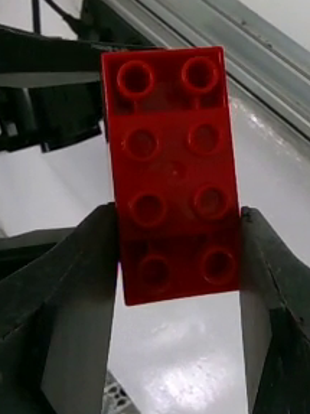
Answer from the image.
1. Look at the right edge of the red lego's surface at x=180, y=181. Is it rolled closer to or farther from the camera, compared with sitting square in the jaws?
farther
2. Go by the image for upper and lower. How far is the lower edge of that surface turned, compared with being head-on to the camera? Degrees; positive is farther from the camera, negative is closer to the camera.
2
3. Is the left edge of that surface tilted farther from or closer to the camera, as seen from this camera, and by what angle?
5° closer
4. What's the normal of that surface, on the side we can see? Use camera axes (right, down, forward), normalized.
(0.05, 0.08, -1.00)
